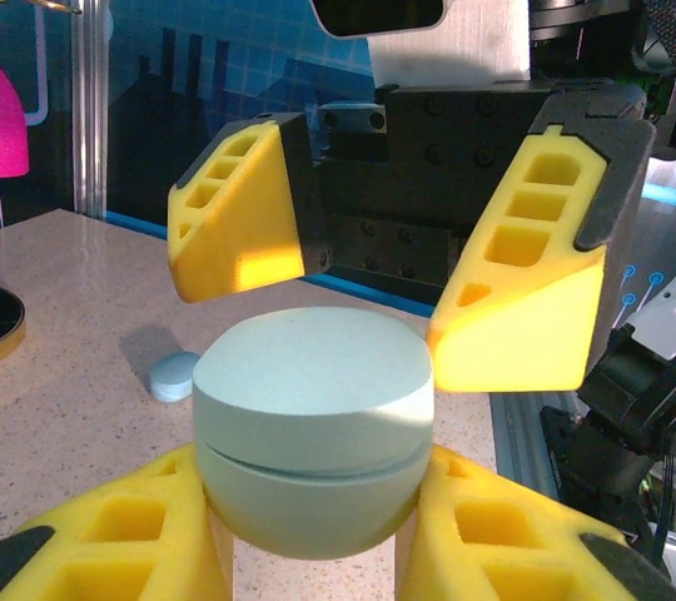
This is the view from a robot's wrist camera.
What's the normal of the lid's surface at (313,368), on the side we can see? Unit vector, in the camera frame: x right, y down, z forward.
x=0.01, y=-0.94, z=-0.34
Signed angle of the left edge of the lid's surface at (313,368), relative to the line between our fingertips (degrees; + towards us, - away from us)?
0
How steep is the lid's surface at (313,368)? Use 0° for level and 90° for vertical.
14 deg
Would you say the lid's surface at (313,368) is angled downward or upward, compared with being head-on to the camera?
Upward
